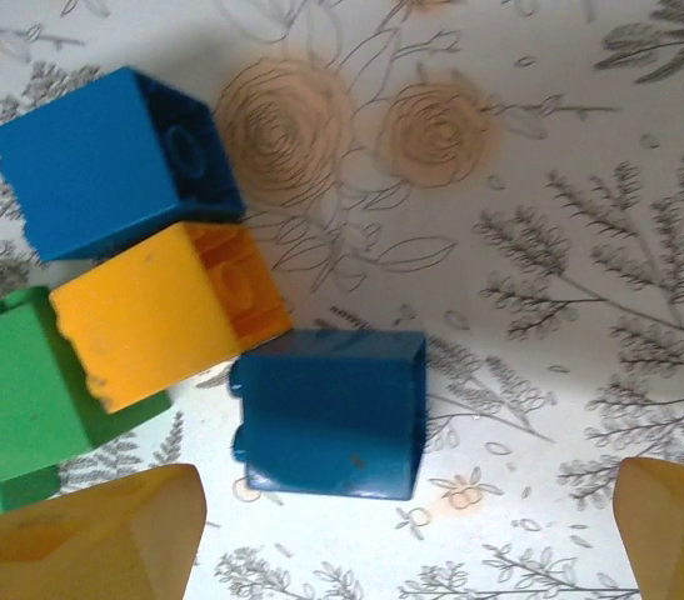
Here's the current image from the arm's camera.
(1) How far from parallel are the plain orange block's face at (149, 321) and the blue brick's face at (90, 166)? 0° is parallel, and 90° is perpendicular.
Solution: 0 deg.
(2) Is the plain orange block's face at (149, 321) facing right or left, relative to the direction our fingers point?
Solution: Left.
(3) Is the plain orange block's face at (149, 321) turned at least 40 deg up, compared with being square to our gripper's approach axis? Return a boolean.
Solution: False
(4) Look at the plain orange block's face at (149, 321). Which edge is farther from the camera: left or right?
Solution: The left edge.
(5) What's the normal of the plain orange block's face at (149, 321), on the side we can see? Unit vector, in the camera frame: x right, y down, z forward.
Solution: (-0.27, 0.13, -0.95)
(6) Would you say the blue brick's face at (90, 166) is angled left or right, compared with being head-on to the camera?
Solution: Left.
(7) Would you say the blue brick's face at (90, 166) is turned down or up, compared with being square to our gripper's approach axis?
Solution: Up.
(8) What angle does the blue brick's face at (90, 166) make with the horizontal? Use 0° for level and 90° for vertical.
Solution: 0 deg.
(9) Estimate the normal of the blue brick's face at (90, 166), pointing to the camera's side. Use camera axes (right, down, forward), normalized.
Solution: (-0.27, 0.13, -0.95)
